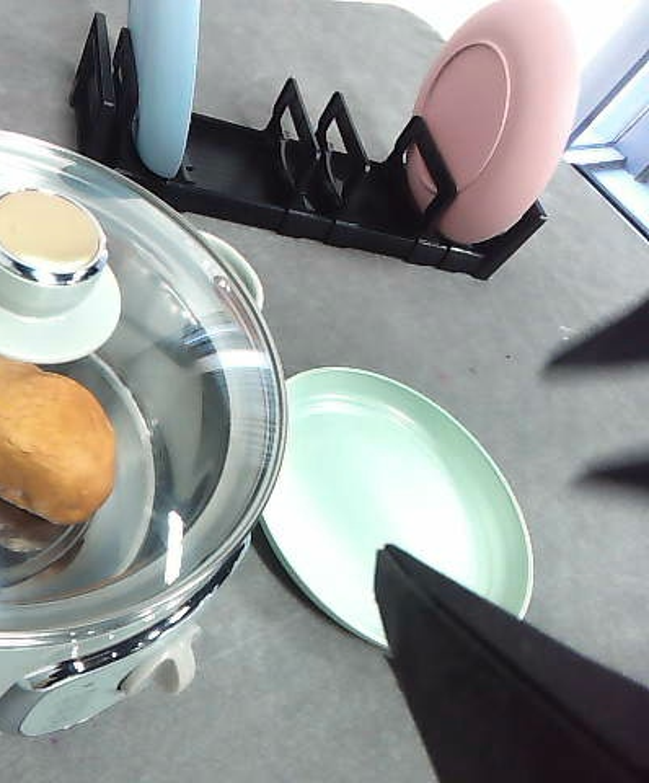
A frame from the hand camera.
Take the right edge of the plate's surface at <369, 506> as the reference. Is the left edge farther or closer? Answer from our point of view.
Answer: Closer.
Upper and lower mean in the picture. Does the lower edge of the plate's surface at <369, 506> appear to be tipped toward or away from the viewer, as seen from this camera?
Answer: Toward.
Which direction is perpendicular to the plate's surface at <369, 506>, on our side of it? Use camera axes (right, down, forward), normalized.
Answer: [0.50, -0.58, -0.64]
